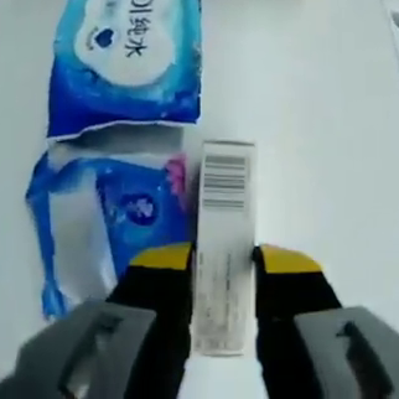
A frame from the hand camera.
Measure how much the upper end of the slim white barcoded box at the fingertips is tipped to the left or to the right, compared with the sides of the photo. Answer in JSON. {"direction": "right", "degrees": 1}
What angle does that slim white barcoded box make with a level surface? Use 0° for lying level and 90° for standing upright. 14°.
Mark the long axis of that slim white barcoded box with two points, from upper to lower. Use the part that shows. [227, 142] and [222, 357]
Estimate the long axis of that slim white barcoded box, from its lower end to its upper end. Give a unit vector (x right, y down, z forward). x=0.06, y=-0.97, z=0.22
